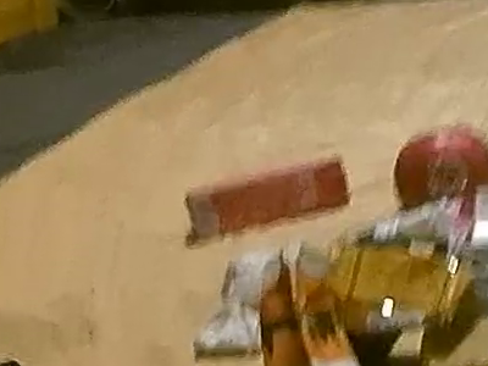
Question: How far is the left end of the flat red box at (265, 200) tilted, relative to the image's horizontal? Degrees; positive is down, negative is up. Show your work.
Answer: Ends: left (182, 221); right (348, 179)
Result: 14

